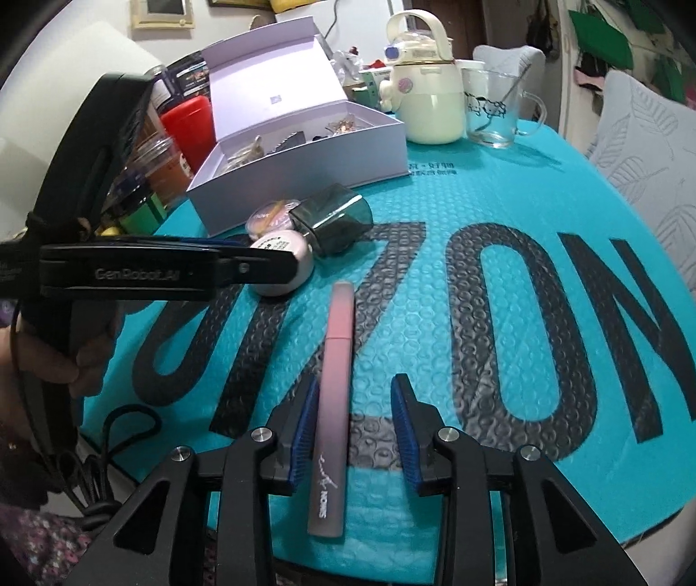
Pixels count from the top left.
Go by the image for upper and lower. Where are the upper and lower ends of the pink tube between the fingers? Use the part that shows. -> (344,281) and (324,538)
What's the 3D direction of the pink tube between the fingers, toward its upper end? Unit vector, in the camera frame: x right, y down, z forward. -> [0.05, -0.74, 0.67]
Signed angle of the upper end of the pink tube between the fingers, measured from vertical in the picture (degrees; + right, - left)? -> 4
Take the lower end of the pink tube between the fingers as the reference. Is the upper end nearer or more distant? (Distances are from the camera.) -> more distant
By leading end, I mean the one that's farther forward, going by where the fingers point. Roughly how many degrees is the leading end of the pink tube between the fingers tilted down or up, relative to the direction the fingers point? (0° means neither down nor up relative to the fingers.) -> up by 36°
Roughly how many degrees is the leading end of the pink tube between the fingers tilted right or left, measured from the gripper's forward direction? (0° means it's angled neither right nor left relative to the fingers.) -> right by 3°
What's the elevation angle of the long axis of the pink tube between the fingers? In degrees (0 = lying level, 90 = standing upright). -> 1°
